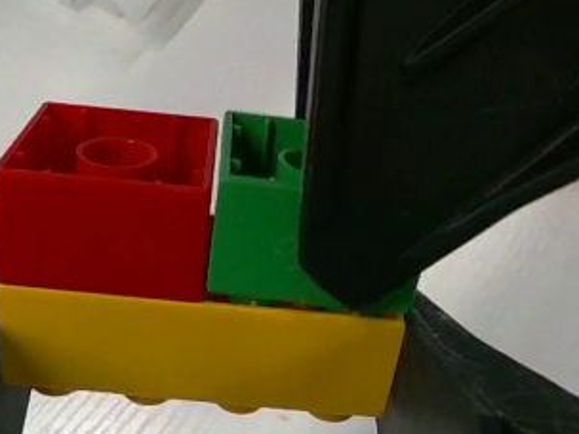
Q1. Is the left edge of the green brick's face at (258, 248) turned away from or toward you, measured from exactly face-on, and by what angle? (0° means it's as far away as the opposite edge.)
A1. 4° toward

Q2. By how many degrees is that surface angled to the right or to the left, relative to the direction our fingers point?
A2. 2° right

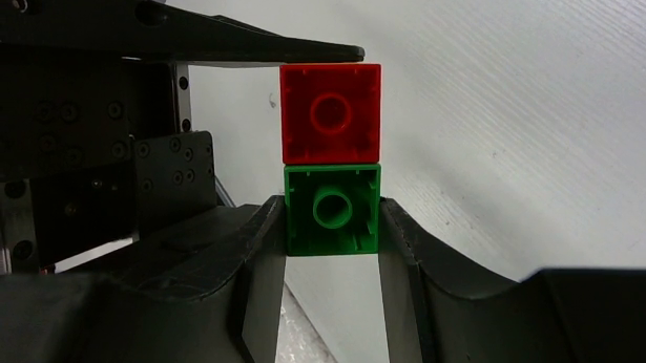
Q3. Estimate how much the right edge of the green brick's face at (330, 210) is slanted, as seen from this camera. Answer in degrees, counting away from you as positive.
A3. 6

